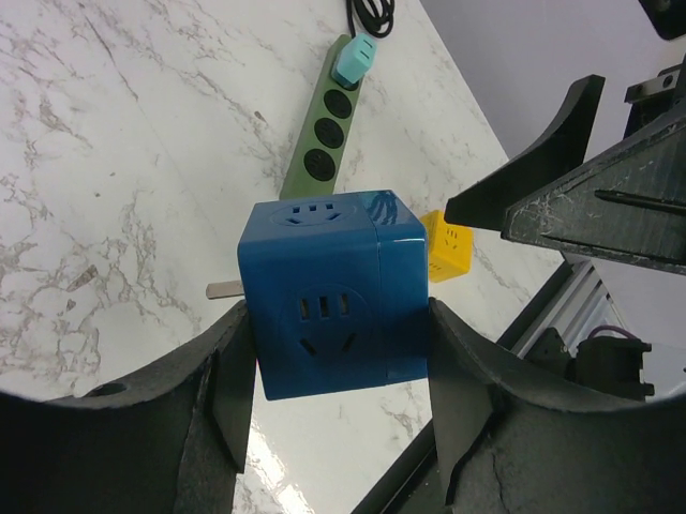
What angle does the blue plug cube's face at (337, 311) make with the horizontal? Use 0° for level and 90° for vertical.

44 degrees

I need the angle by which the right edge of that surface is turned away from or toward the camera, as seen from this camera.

5 degrees away from the camera

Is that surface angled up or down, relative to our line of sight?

down

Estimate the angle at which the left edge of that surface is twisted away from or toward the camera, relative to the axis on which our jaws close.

6 degrees toward the camera

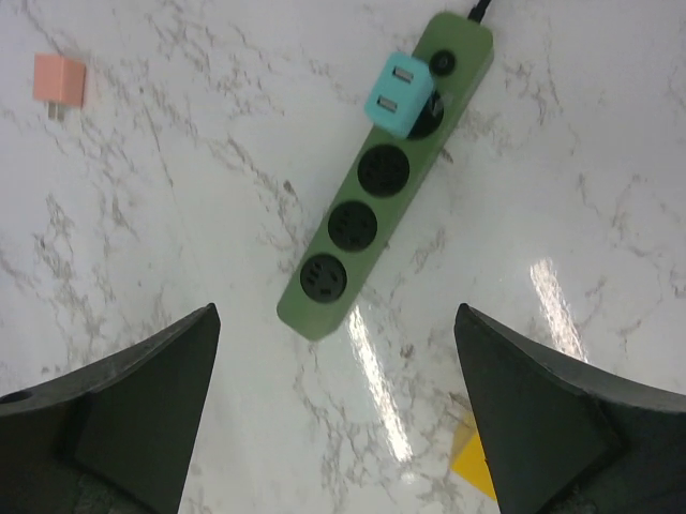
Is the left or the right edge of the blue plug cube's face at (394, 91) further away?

the left edge

